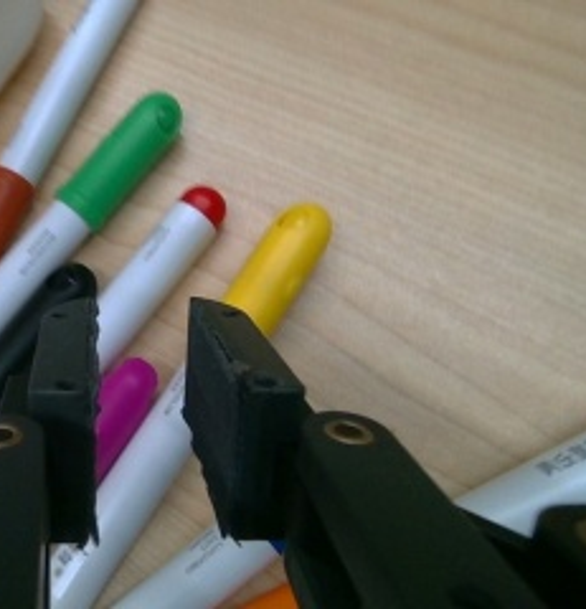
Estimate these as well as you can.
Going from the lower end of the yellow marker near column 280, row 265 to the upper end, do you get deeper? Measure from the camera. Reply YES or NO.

YES

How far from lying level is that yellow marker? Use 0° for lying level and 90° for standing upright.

0 degrees

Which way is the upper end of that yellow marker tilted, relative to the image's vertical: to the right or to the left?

right

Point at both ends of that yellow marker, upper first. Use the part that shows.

column 319, row 205 and column 243, row 322

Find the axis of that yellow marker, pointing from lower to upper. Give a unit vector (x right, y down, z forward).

[0.50, -0.82, 0.29]

